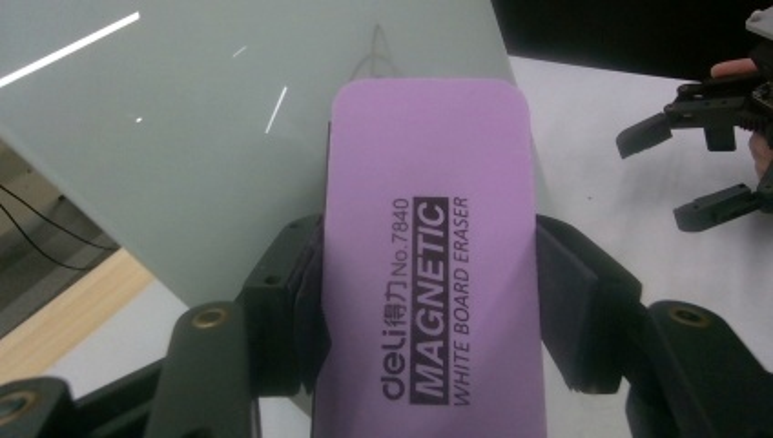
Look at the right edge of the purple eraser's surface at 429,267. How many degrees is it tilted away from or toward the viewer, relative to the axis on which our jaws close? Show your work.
Normal (right, down, forward): x=0.02, y=-0.20, z=-0.98
Line between the fingertips: x=1.00, y=0.00, z=0.00
Result: away by 1°
